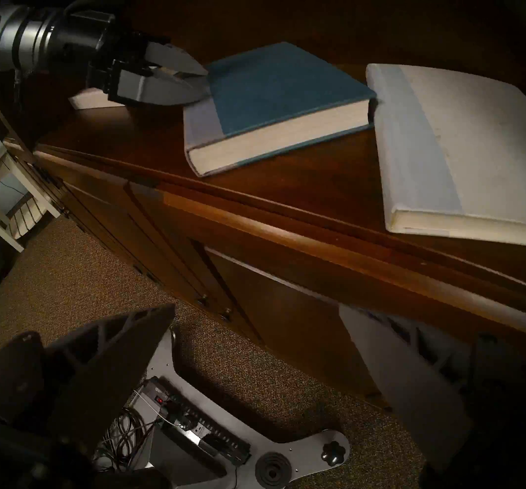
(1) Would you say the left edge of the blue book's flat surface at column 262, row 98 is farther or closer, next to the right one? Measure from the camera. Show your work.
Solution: Normal (right, down, forward): x=-0.18, y=-0.57, z=-0.80
Result: Farther
